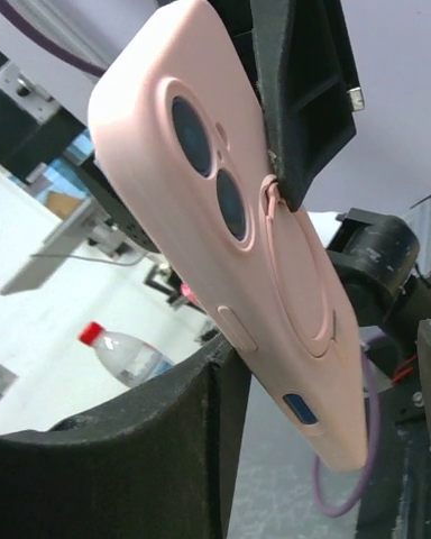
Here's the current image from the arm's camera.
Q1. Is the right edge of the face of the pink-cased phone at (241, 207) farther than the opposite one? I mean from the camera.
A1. Yes.

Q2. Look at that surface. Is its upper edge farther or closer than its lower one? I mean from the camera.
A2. Farther.

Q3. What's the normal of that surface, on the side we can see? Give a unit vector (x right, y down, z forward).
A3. [0.86, -0.24, -0.45]

